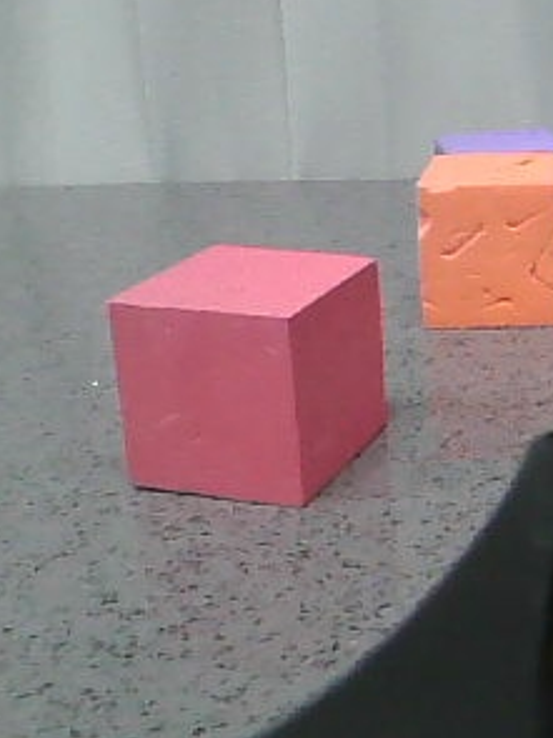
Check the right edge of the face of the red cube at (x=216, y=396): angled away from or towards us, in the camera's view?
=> Towards.
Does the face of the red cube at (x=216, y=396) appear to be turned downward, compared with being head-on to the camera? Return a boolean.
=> True
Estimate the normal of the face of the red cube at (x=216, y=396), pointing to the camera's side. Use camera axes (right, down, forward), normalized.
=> [-0.48, 0.36, -0.80]
